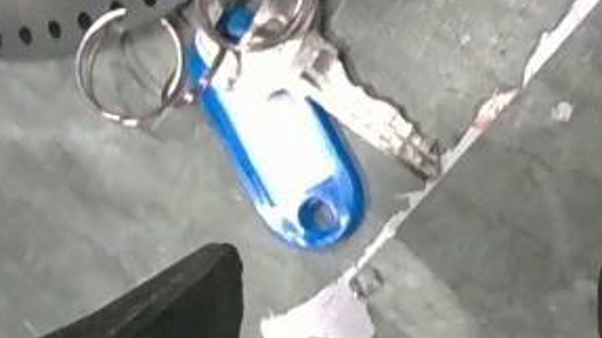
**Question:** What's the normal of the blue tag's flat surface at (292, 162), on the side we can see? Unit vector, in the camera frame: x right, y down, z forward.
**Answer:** (-0.49, 0.23, -0.84)

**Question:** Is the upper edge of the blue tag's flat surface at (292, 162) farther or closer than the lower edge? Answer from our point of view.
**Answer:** Closer.

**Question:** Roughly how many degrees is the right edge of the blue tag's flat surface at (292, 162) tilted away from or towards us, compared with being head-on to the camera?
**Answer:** 31 deg towards.

